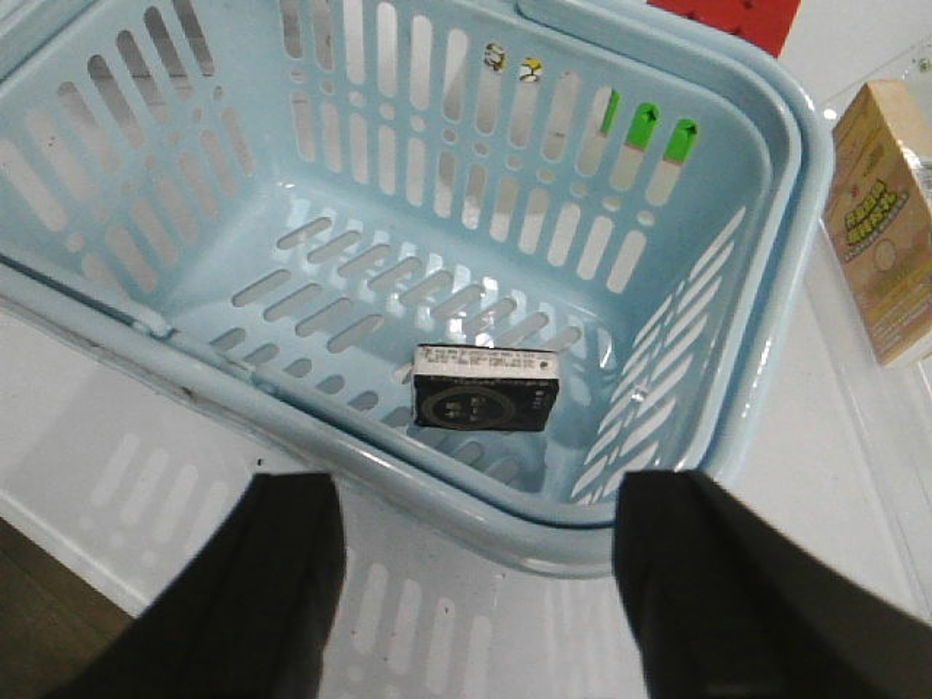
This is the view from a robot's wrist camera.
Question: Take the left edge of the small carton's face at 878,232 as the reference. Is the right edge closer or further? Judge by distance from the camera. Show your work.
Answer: Normal (right, down, forward): (-0.99, 0.03, -0.11)
Result: closer

